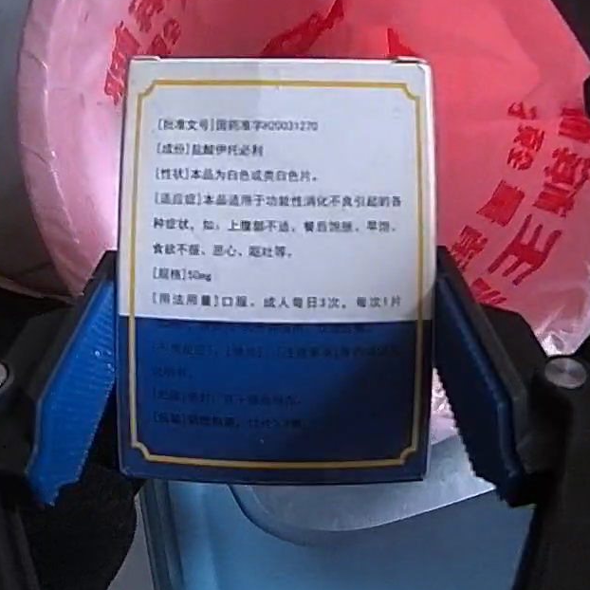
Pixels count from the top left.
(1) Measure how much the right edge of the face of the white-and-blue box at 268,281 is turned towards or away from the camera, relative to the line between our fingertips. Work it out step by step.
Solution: Normal (right, down, forward): [0.01, 0.10, -1.00]
Line between the fingertips: [1.00, 0.00, 0.04]
Result: 2 degrees towards
